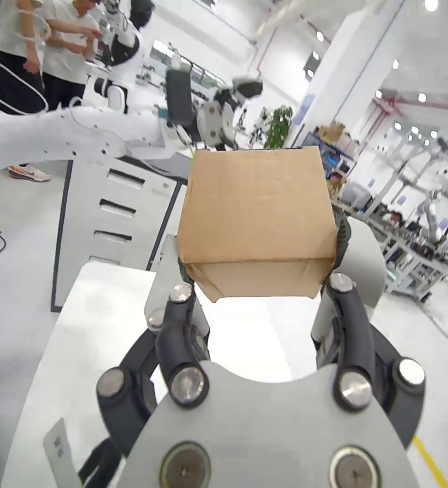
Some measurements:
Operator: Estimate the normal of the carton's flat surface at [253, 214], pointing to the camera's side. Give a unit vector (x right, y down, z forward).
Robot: x=-0.22, y=-0.39, z=-0.89
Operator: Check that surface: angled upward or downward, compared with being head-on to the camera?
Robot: Upward.
